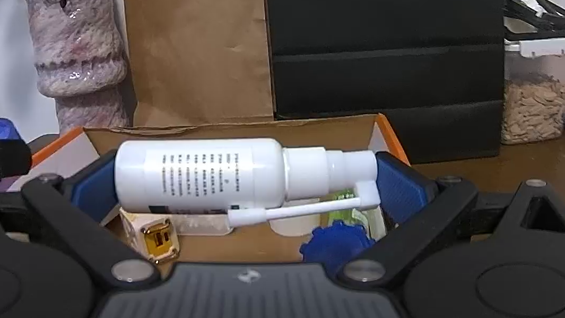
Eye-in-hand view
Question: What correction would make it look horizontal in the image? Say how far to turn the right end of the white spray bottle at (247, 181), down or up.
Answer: turn it up by 2°

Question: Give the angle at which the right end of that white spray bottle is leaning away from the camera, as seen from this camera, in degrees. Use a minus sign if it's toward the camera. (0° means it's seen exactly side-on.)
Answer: 12

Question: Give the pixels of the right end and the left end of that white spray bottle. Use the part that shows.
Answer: (381, 180) and (113, 172)

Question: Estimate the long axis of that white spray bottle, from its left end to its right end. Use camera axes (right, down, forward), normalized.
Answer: x=0.96, y=0.03, z=0.26

